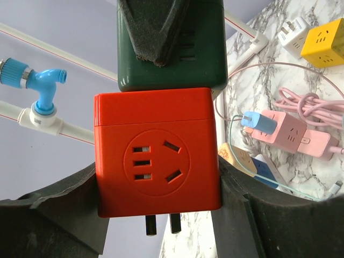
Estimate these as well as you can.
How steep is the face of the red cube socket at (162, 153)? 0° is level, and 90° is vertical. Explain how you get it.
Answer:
Normal (right, down, forward): (0.03, -0.05, -1.00)
Up: (-0.86, -0.36, -0.36)
Result: 70 degrees.
